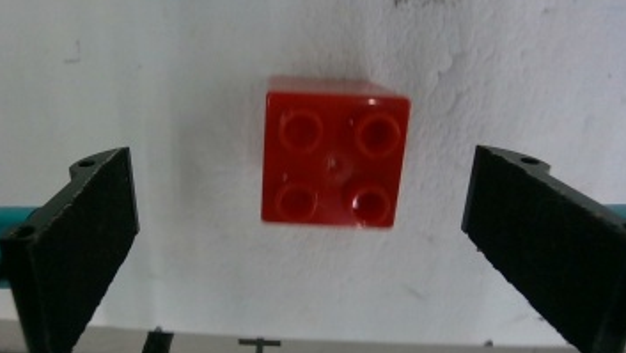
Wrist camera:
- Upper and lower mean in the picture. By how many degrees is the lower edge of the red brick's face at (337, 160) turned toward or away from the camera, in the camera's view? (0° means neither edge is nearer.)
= away by 14°
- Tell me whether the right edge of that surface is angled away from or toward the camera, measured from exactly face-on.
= away
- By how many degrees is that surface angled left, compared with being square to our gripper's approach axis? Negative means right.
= 4
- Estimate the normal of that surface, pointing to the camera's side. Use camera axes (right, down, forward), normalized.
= x=0.08, y=0.27, z=-0.96
